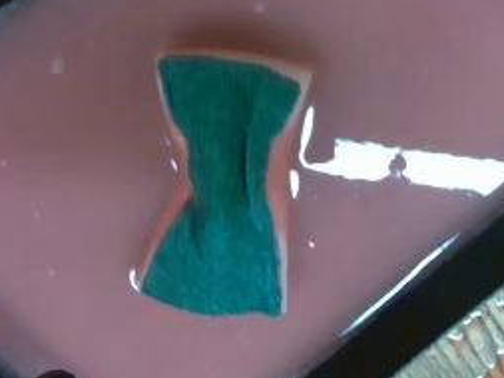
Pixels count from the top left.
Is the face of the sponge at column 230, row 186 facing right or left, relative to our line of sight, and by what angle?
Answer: 3 deg left.
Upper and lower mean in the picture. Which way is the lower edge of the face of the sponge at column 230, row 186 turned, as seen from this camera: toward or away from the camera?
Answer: Away from the camera.
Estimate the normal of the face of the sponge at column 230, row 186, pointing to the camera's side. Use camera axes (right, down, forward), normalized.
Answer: [-0.02, 0.27, -0.96]
